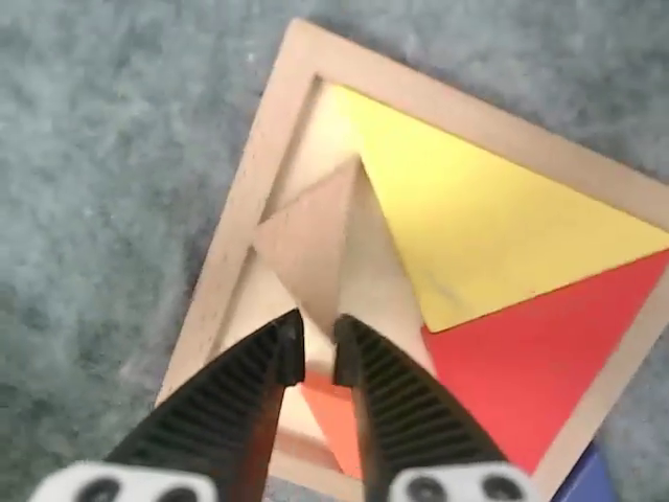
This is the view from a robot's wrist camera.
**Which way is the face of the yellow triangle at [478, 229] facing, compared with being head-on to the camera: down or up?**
Down.

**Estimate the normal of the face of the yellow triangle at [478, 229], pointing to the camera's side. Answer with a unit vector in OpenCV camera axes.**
[-0.03, 0.26, -0.97]

